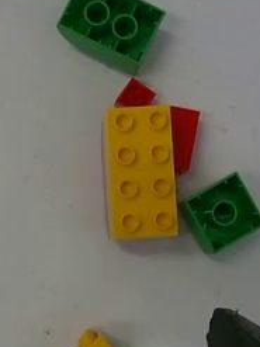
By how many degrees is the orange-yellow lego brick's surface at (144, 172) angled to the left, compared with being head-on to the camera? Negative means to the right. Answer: -5
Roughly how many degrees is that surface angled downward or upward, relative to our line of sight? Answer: 8 degrees up
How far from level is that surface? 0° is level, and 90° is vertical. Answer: 3 degrees
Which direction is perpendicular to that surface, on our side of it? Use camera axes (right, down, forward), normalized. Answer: (0.06, -0.13, -0.99)
